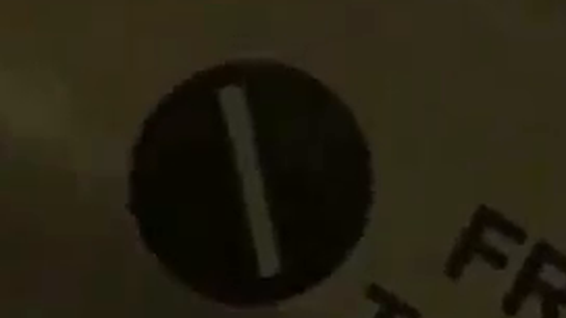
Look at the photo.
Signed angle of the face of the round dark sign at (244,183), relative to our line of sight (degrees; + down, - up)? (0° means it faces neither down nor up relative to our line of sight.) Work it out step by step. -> Normal (right, down, forward): (0.14, -0.11, -0.98)
Result: -5
